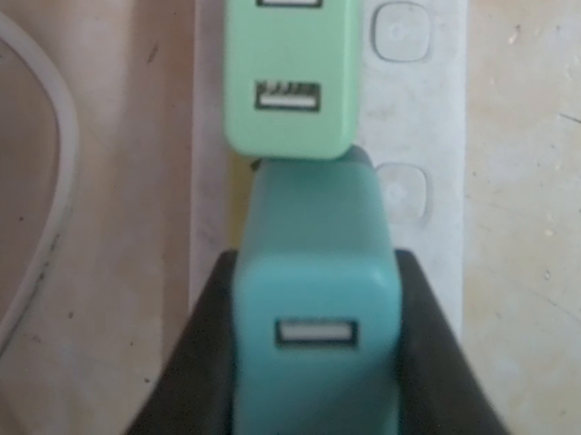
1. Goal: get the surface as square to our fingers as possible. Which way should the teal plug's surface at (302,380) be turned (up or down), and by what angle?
Turn it down by 18 deg.
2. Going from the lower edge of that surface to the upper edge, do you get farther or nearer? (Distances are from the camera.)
Nearer.
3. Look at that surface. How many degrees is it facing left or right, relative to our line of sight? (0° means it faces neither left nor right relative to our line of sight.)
Left by 2 deg.
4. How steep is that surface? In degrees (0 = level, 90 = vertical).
9 deg.
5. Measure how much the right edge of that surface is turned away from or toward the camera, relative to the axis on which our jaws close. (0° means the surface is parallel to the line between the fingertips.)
Toward the camera by 1 deg.
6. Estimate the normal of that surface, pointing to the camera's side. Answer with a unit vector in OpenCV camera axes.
[-0.05, 0.51, -0.86]
